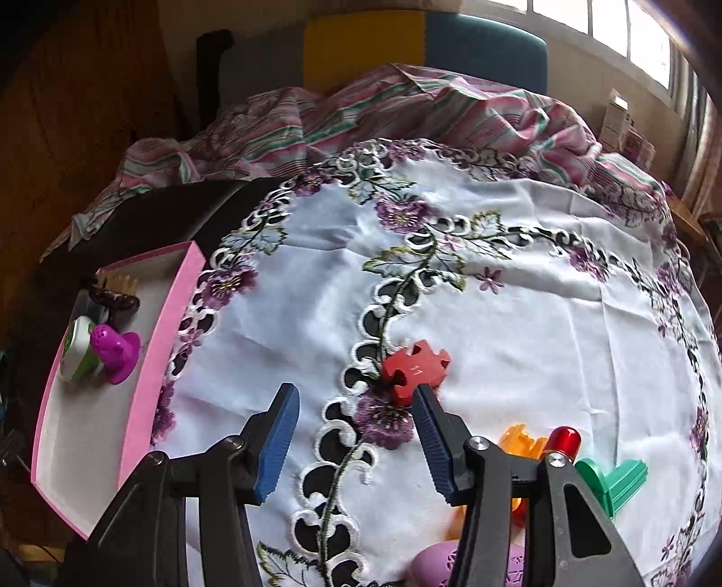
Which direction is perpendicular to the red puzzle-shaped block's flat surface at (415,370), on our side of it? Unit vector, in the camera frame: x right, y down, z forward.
[0.00, -0.68, -0.73]
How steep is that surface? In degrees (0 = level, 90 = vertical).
4 deg
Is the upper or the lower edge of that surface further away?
Upper
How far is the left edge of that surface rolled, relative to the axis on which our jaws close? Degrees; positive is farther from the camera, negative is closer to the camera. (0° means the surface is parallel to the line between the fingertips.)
1
